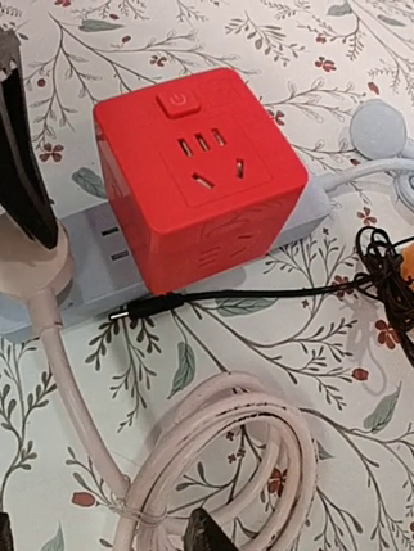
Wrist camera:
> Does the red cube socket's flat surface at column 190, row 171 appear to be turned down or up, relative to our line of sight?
up
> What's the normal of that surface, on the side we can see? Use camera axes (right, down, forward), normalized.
(0.14, -0.36, -0.92)
